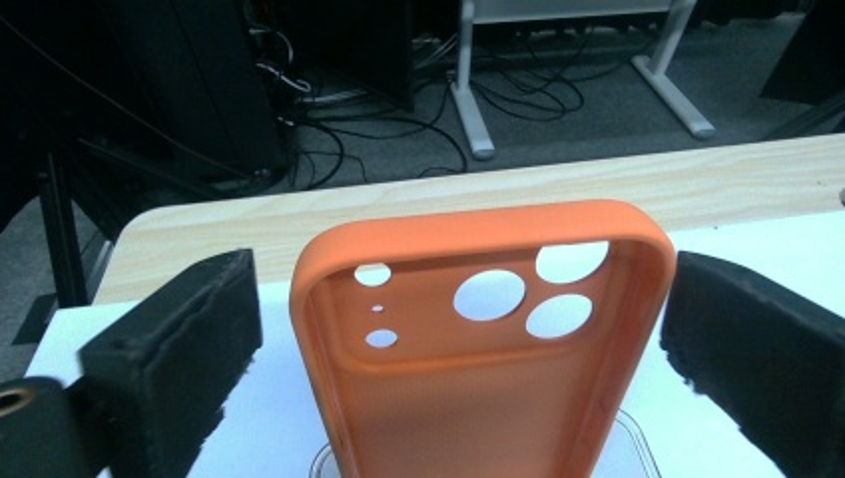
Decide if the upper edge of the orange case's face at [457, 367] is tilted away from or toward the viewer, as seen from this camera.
toward the viewer
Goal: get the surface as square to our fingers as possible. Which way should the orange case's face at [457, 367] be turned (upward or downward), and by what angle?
turn it upward by 15 degrees
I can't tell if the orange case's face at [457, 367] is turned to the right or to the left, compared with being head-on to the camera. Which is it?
to the right
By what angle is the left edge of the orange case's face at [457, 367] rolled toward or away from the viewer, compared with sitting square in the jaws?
toward the viewer by 6 degrees
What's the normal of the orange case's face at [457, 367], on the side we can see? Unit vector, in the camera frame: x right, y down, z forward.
x=0.10, y=0.53, z=-0.84
